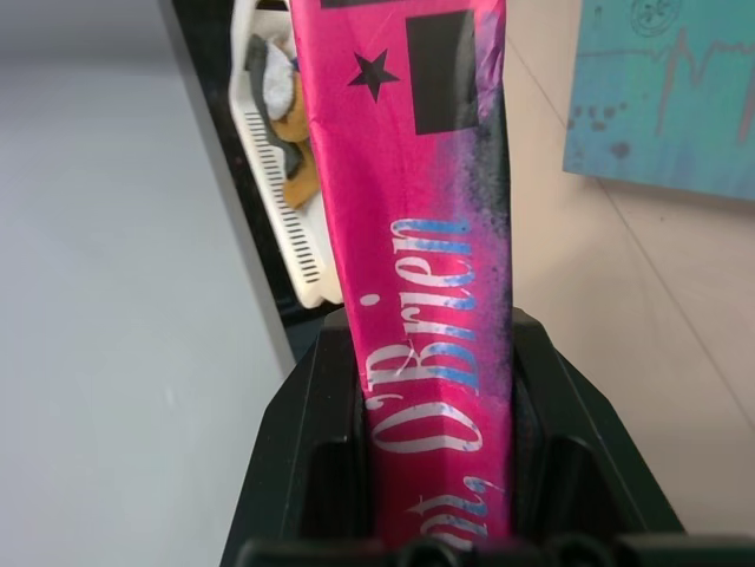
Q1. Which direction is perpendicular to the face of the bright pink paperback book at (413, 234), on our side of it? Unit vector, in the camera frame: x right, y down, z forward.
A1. x=-0.05, y=0.18, z=-0.98

